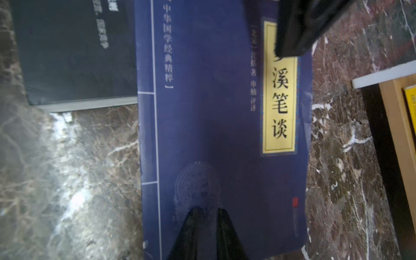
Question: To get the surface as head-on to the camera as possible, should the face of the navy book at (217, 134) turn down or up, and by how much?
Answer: Turn it 2 deg up

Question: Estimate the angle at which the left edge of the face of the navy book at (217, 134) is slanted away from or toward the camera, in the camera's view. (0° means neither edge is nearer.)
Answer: 23 deg toward the camera

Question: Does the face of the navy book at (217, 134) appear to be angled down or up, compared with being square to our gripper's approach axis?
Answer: Up

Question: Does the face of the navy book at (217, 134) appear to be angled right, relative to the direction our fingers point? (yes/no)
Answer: Yes

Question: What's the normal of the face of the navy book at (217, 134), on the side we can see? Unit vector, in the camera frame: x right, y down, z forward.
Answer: [0.32, 0.00, -0.95]

